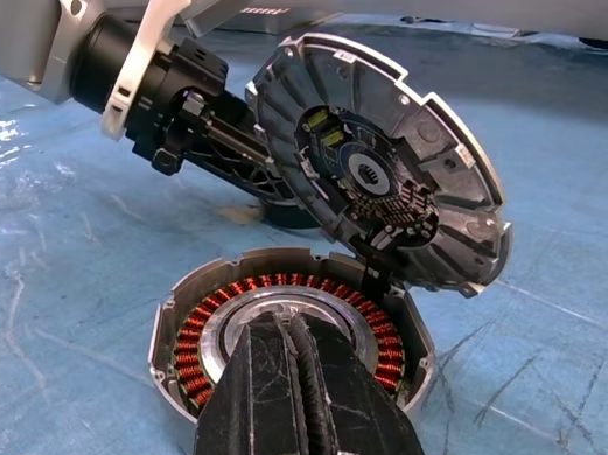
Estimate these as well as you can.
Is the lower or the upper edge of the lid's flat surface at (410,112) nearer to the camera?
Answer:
the upper edge
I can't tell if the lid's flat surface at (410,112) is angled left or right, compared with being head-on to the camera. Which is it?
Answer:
left
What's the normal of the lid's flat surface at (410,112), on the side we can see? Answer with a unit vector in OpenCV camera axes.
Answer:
x=-0.67, y=0.66, z=-0.33
